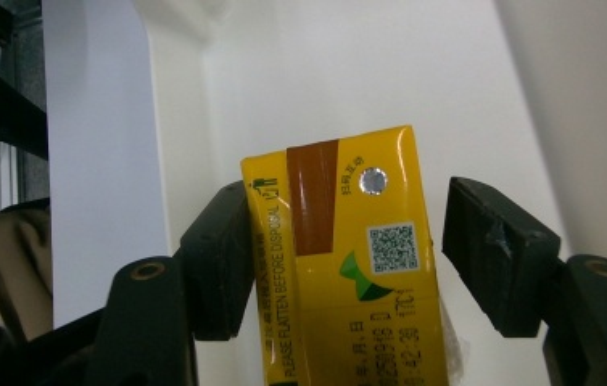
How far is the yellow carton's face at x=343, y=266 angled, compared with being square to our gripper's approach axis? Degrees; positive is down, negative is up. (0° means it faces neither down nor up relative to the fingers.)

-25

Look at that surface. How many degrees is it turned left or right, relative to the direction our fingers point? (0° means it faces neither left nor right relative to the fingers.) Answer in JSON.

{"direction": "left", "degrees": 12}

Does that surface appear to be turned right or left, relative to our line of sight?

left

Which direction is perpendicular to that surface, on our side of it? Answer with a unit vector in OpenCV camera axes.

x=-0.26, y=-0.13, z=-0.96

